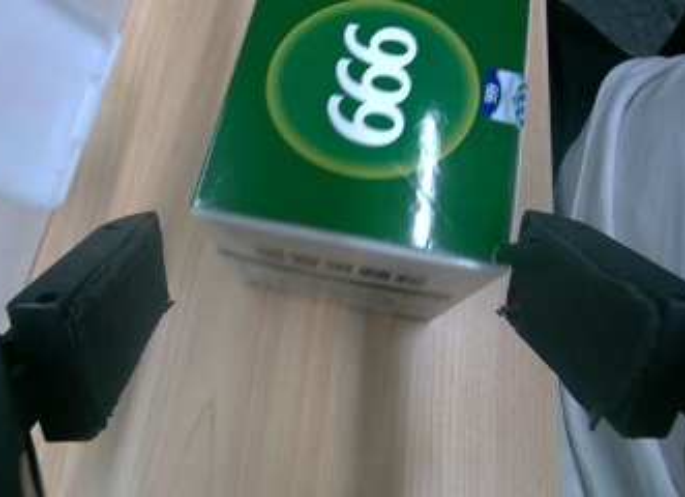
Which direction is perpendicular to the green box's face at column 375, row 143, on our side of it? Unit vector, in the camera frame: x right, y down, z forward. [0.05, -0.26, -0.97]
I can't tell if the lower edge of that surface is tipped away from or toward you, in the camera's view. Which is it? Toward me.
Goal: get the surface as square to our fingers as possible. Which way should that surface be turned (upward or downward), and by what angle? Turn it downward by 32°.
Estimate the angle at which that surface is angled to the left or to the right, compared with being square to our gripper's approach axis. To the left by 2°.
